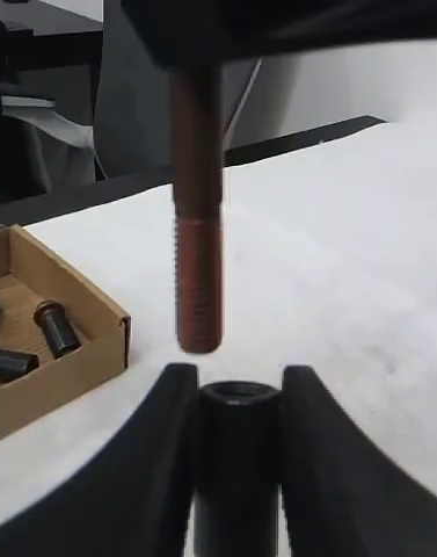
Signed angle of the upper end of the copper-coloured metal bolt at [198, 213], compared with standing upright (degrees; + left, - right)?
3
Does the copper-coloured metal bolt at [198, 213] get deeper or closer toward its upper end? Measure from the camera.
Closer.
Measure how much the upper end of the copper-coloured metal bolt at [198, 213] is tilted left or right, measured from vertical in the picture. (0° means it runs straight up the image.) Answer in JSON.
{"direction": "left", "degrees": 1}
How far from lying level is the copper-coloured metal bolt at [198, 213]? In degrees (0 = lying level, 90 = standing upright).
77 degrees.
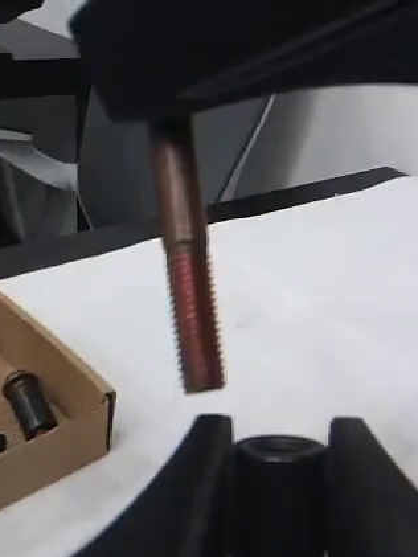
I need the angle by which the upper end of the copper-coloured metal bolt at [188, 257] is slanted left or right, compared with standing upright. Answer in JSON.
{"direction": "left", "degrees": 12}
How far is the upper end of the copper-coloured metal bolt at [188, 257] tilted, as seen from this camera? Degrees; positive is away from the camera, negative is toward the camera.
5
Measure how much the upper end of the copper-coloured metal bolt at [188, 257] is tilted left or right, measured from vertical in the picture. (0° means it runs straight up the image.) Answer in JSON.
{"direction": "left", "degrees": 8}
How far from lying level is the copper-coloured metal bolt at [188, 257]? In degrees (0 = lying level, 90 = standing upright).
57 degrees.
